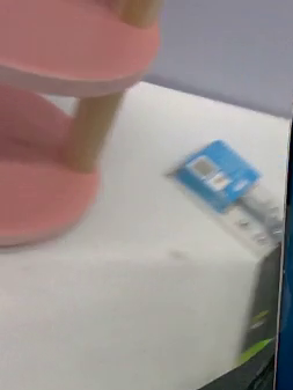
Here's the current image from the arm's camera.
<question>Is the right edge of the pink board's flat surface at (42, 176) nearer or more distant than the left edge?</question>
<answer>more distant</answer>
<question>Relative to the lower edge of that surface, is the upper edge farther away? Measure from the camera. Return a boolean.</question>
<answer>true</answer>
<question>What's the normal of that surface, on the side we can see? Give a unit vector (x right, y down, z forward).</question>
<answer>x=0.32, y=-0.59, z=-0.74</answer>
